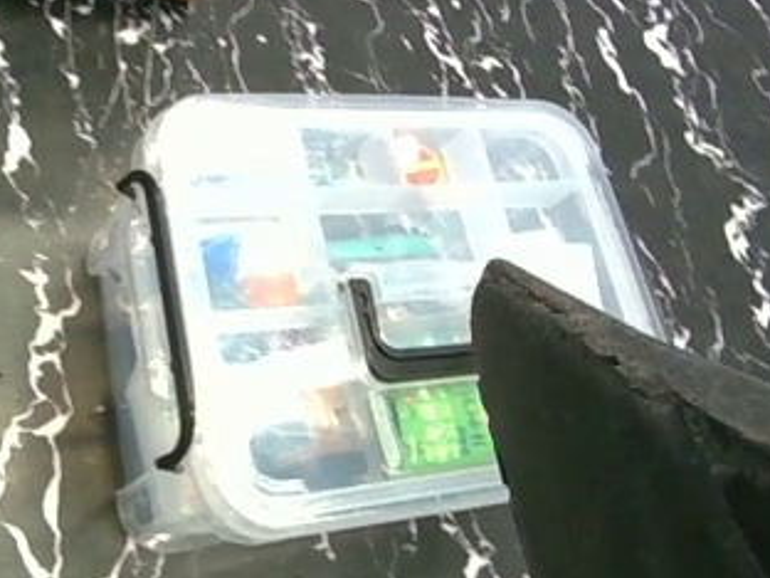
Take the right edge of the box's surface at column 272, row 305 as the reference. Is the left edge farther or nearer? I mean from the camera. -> Nearer
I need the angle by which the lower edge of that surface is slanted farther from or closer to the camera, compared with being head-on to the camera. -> Closer by 18°
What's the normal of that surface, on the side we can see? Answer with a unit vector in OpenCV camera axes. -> x=0.51, y=-0.30, z=-0.80
